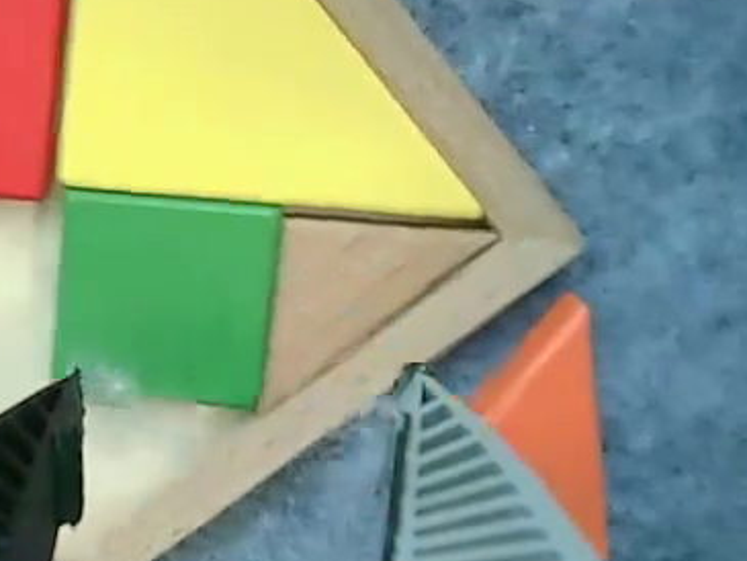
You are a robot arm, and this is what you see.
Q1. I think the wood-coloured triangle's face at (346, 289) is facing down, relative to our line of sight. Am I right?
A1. Yes

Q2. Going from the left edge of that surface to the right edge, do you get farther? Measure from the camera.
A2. Yes

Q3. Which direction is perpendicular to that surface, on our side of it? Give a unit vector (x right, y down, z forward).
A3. [0.18, 0.26, -0.95]

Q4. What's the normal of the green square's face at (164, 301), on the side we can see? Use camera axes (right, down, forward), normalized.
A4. [0.18, 0.19, -0.96]

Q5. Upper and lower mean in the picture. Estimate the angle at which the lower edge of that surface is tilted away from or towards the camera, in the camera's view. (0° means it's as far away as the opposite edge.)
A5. Away from the camera by 13 degrees

